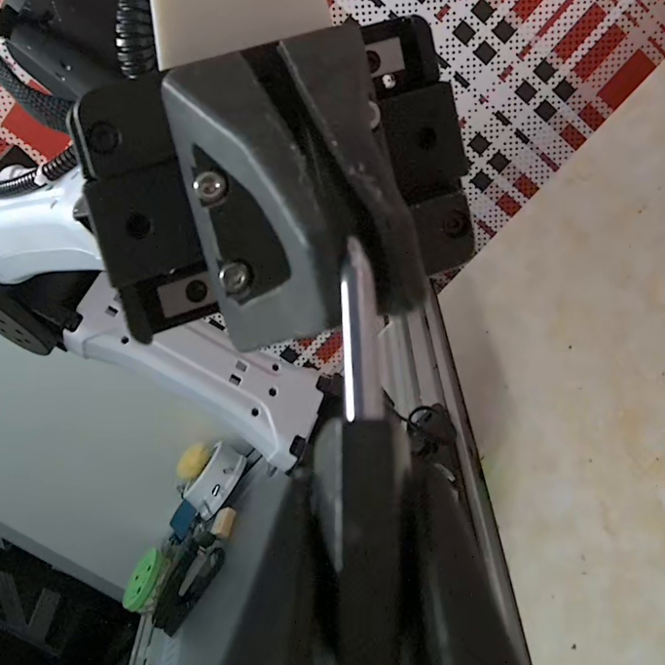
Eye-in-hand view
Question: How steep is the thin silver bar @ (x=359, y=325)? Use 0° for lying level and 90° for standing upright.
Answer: 23 degrees

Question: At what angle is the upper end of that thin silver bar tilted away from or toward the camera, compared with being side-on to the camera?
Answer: Away from the camera by 18 degrees

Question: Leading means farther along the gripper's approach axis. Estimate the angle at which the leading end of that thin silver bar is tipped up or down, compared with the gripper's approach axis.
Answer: Up by 31 degrees

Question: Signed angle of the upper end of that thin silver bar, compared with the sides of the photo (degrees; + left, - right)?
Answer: 2

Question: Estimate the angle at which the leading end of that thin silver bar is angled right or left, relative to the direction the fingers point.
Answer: Left by 1 degree

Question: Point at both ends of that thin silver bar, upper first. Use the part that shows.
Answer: (x=356, y=236) and (x=362, y=420)

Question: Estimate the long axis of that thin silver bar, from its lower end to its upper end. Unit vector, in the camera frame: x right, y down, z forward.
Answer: (-0.02, -0.95, 0.30)

